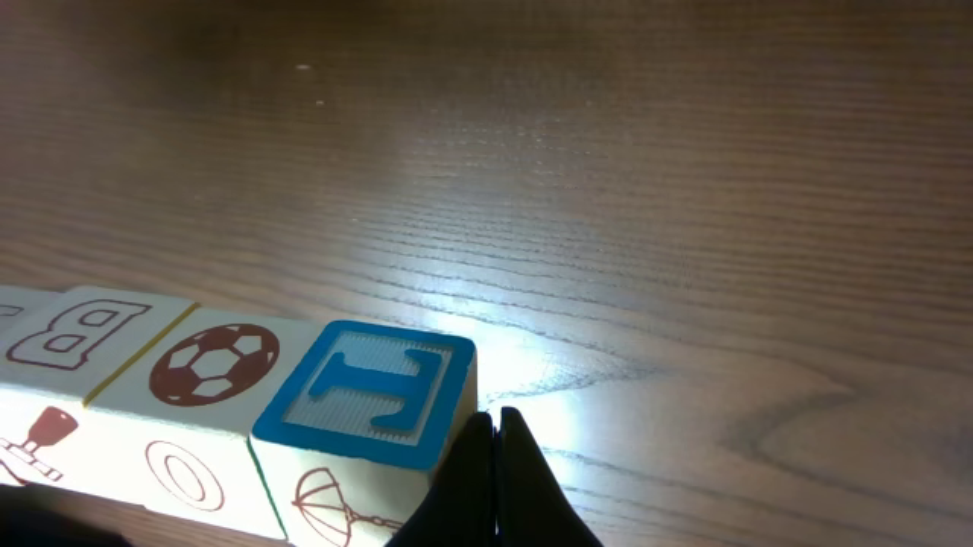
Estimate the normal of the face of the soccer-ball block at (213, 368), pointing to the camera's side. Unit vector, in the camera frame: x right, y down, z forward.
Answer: [-0.06, -0.83, -0.55]
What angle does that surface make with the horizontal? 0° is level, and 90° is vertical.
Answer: 72°
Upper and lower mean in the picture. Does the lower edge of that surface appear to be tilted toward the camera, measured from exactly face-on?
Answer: Yep
